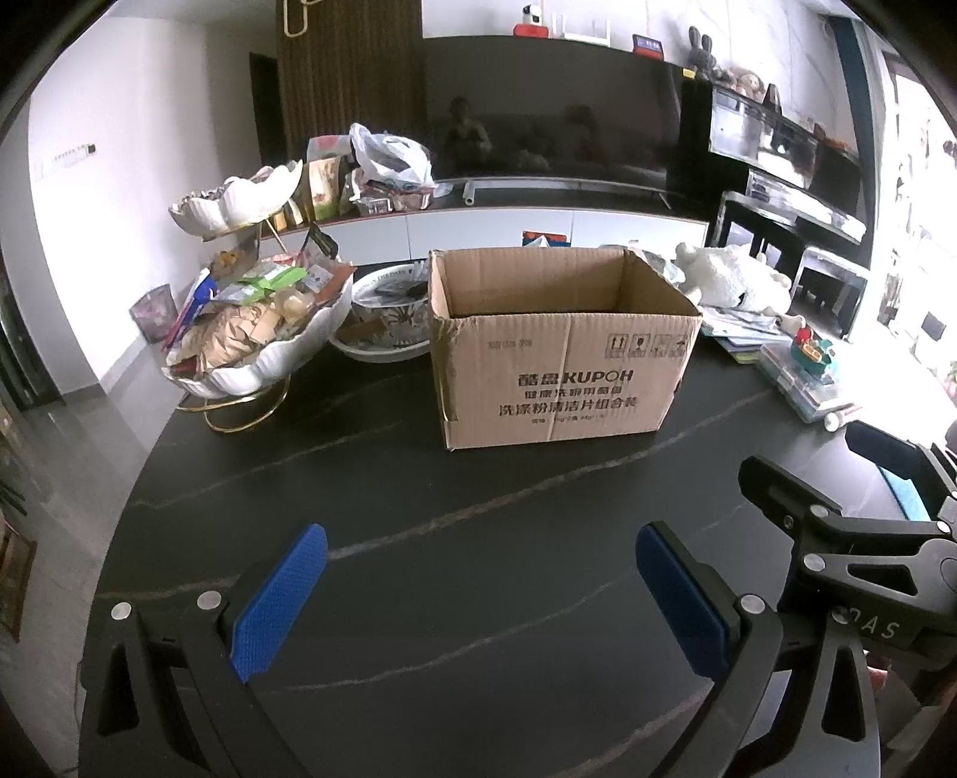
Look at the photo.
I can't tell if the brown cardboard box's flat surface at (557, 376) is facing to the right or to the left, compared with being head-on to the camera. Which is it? right
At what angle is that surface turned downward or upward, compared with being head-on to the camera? down by 42°
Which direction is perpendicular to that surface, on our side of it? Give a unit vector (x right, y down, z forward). x=0.08, y=0.68, z=-0.73
